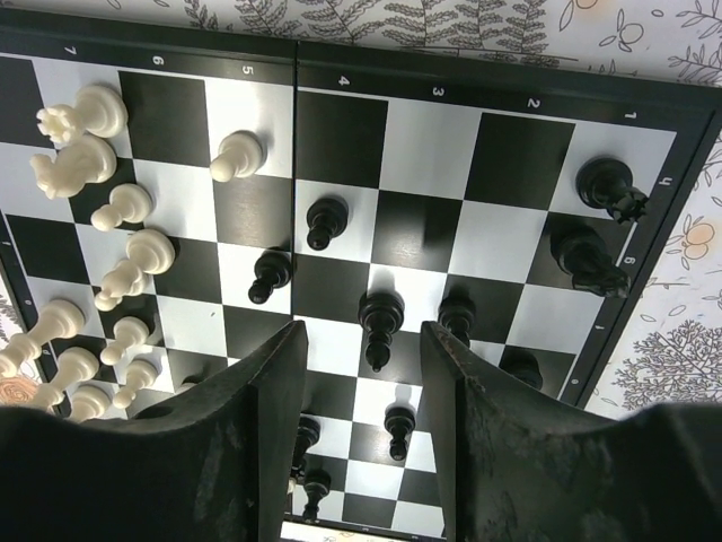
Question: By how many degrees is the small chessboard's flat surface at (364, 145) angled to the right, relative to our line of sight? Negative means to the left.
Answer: -6

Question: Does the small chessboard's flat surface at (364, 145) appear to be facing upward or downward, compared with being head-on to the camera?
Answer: down

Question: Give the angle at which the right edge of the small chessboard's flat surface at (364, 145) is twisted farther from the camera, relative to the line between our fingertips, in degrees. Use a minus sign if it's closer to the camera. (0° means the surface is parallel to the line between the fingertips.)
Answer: -6

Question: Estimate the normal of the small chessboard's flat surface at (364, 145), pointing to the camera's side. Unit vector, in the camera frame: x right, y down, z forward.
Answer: [-0.12, 0.49, -0.86]

